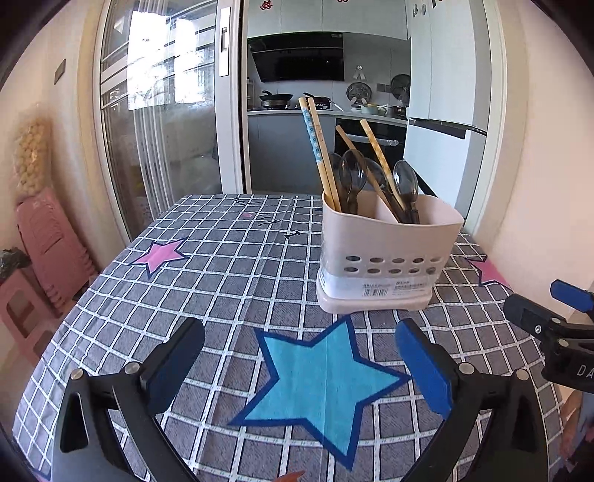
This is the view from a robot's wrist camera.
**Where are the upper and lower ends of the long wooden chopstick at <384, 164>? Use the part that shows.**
<362, 119> and <402, 211>

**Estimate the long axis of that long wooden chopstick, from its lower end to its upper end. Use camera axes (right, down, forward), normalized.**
[-0.36, -0.93, -0.03]

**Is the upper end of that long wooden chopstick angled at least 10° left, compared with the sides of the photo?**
Yes

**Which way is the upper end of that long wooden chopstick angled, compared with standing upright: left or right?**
Left

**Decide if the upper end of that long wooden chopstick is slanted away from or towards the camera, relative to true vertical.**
Away

